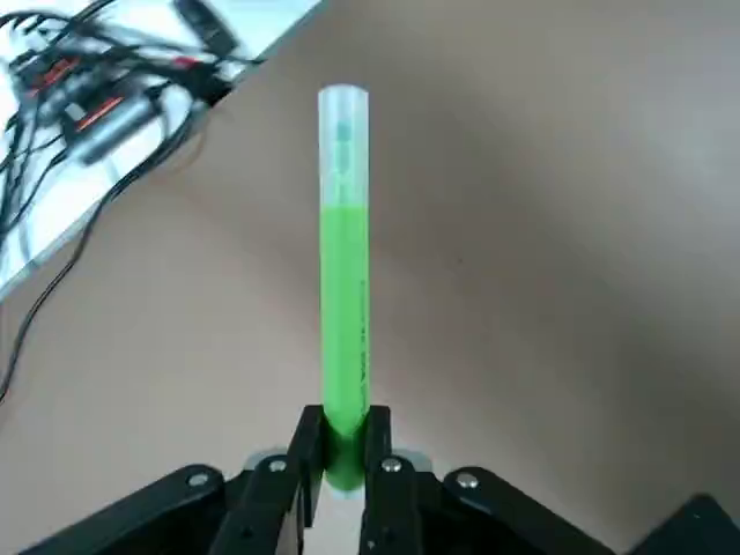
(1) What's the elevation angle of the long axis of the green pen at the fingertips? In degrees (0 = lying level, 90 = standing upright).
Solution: 7 degrees
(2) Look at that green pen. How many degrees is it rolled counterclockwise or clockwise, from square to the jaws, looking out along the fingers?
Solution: 0 degrees
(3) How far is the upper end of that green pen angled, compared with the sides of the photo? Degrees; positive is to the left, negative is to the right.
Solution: 1
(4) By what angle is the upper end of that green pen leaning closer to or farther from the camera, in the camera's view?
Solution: 3 degrees closer
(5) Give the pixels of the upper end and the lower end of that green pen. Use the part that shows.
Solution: <342, 85> and <347, 490>
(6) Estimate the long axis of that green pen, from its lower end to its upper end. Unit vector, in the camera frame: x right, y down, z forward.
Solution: x=-0.01, y=-1.00, z=-0.02
